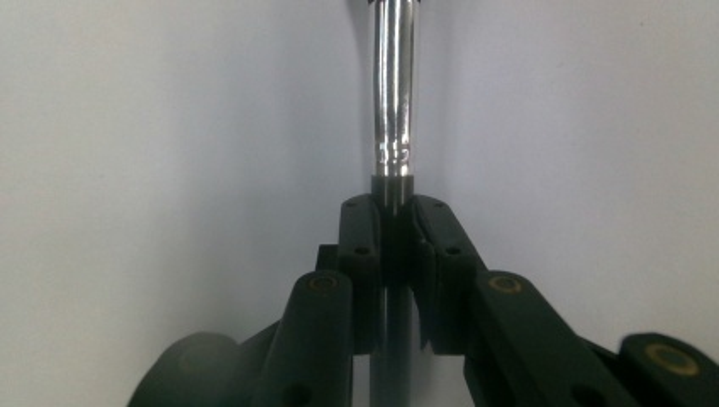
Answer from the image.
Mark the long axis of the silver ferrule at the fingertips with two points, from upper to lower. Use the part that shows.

[397, 0] and [392, 175]

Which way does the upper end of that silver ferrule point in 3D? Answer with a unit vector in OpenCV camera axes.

(0.02, -0.99, -0.16)

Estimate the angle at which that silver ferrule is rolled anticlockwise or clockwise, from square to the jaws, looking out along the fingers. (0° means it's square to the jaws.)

1 degree clockwise.

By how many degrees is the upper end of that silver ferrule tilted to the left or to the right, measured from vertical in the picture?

2 degrees to the right.

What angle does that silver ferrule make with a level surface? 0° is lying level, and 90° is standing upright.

8 degrees.

